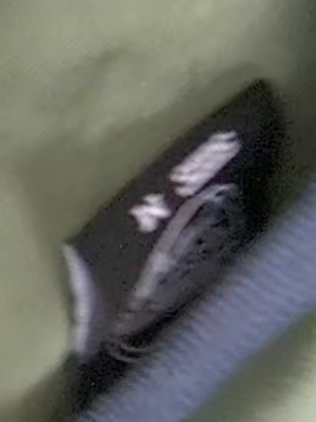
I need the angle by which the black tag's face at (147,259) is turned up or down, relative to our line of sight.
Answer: up by 3 degrees
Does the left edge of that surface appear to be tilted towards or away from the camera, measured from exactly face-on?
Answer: towards
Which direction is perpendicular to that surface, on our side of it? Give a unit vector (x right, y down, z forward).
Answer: x=0.36, y=-0.09, z=-0.93
